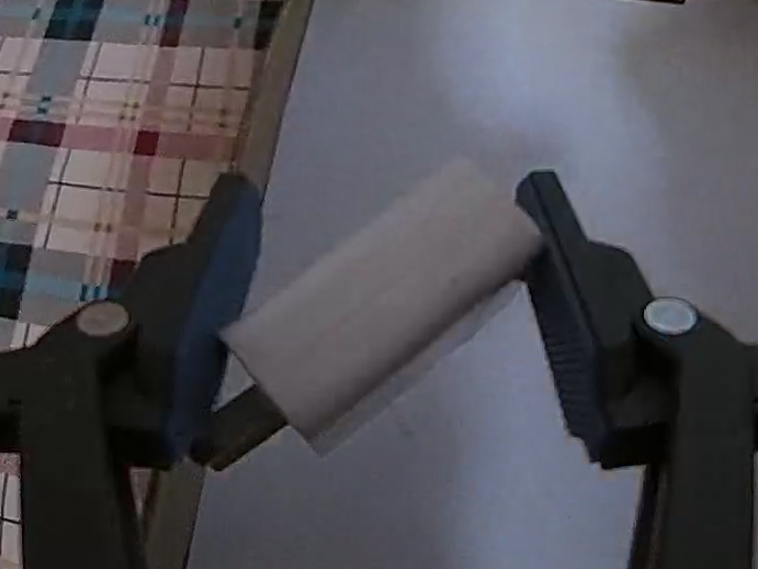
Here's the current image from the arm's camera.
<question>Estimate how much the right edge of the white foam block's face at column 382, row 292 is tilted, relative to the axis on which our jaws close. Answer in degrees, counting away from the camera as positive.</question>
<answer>3</answer>
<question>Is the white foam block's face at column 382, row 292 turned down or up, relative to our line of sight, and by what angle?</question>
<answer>18° up</answer>
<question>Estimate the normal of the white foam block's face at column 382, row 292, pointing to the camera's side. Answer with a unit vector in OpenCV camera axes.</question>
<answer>[0.05, -0.33, -0.94]</answer>
